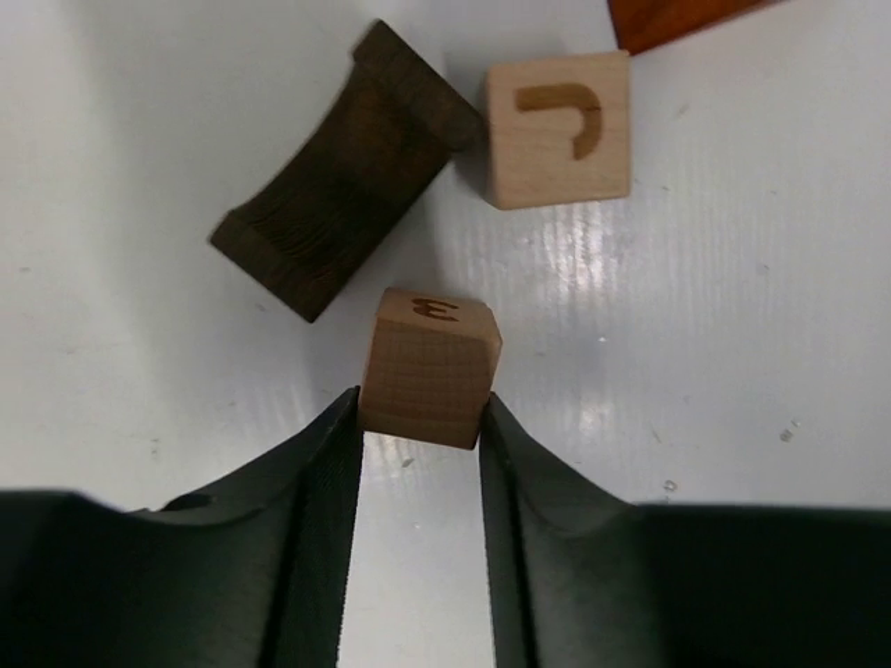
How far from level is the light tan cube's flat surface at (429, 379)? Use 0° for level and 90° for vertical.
3 degrees

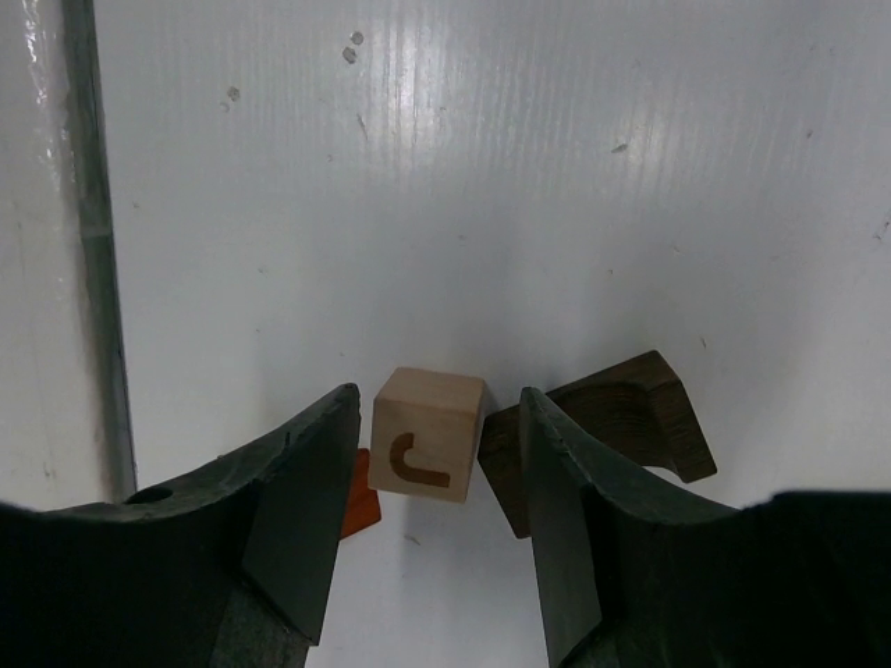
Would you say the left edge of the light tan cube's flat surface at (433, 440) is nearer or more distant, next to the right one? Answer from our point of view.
more distant

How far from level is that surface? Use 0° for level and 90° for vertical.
3 degrees

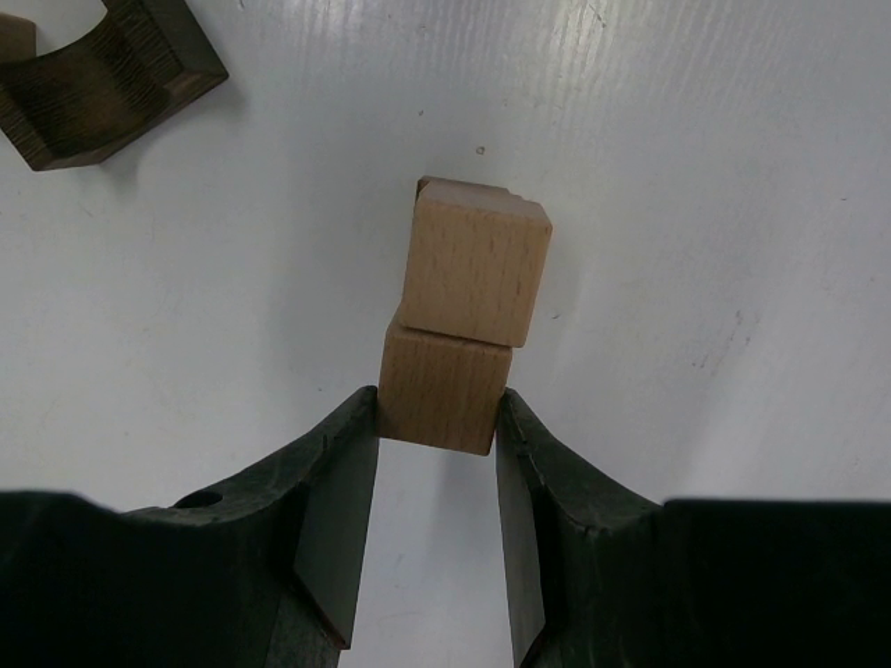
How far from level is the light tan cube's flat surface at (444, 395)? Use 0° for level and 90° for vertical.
1 degree

